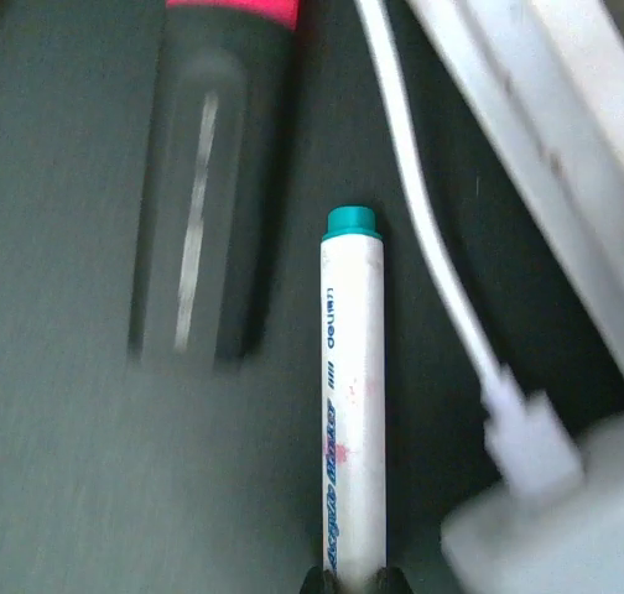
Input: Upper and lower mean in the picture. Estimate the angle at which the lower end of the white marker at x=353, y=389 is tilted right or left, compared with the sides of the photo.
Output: Right by 1 degree
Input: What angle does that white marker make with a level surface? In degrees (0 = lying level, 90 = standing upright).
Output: 1 degree
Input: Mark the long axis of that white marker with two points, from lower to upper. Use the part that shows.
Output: x=356, y=593 and x=350, y=207
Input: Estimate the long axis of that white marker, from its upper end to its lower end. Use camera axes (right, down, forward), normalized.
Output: x=0.01, y=1.00, z=-0.08
